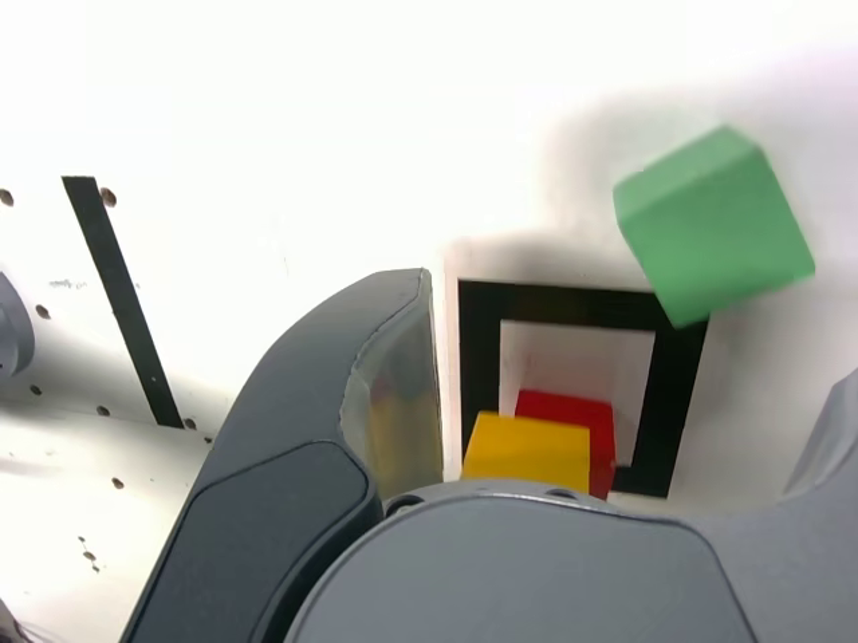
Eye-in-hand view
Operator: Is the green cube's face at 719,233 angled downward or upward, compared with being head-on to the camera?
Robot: Downward
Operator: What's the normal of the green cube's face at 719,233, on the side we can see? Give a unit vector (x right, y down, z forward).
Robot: (-0.26, 0.46, -0.85)
